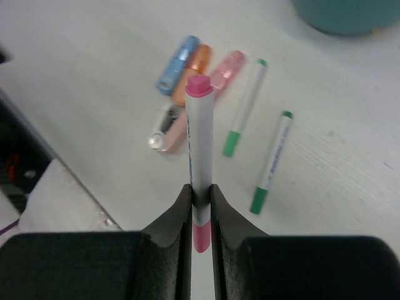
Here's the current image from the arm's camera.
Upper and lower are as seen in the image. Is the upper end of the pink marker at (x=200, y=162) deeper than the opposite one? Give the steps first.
Ends: upper (x=198, y=75); lower (x=203, y=252)
Axis, lower to upper (right, down, forward): (-0.02, -0.82, -0.57)
Result: no
